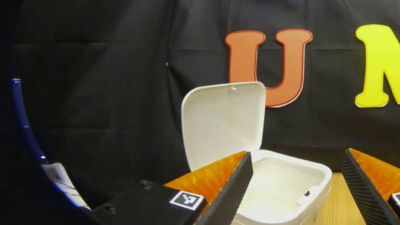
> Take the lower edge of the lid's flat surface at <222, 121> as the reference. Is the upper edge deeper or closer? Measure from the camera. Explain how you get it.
Normal (right, down, forward): [0.59, 0.30, -0.75]
Result: Closer
